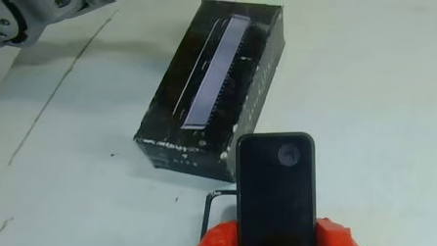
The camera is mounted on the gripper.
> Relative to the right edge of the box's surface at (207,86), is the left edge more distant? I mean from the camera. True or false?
True
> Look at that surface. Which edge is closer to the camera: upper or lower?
Lower
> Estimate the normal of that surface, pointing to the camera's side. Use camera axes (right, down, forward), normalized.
x=-0.22, y=-0.67, z=-0.71
